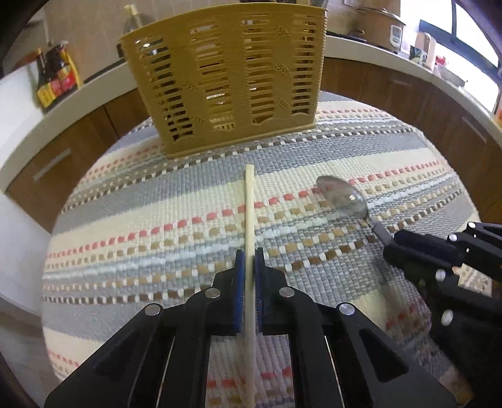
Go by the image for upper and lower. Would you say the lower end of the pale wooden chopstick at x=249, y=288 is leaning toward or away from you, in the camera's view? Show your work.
Ends: lower x=250, y=407; upper x=249, y=163
Axis, upper to lower (right, down, forward): (0.00, 0.83, -0.55)
Result: toward me

